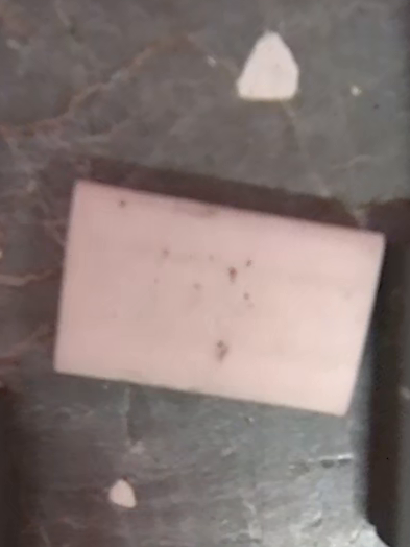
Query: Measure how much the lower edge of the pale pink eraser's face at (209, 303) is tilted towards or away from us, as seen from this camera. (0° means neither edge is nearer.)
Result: 3 deg away from us
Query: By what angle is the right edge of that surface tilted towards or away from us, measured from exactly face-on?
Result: 6 deg away from us
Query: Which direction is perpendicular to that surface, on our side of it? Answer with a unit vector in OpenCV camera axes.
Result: x=0.10, y=0.02, z=-0.99
